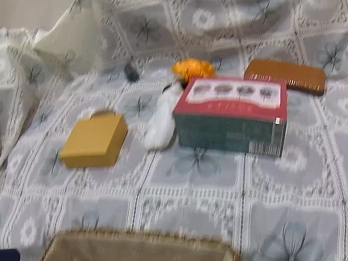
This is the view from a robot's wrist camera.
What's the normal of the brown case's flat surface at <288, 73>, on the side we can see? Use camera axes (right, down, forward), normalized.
(-0.32, -0.65, -0.69)
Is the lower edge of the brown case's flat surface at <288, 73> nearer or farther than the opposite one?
nearer
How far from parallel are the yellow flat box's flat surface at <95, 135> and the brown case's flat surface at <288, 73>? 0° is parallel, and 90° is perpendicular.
11°
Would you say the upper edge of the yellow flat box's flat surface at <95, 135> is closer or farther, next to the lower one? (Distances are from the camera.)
farther
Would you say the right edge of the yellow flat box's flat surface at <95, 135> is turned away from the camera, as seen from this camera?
no
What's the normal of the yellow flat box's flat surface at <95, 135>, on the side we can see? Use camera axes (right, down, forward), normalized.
(-0.14, -0.73, -0.67)
